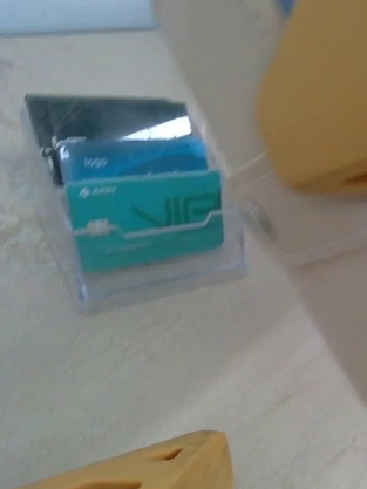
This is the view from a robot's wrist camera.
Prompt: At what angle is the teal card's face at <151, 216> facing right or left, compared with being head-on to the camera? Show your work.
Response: Normal (right, down, forward): [0.39, 0.30, -0.87]
Result: 20 deg right

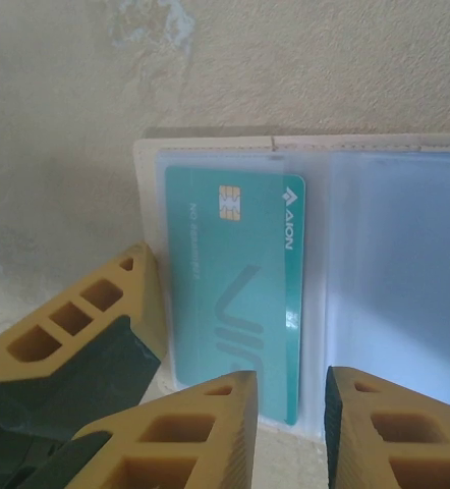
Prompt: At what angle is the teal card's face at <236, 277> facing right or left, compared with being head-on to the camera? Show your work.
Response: Normal (right, down, forward): [-0.60, 0.23, -0.77]
Result: 37 deg left

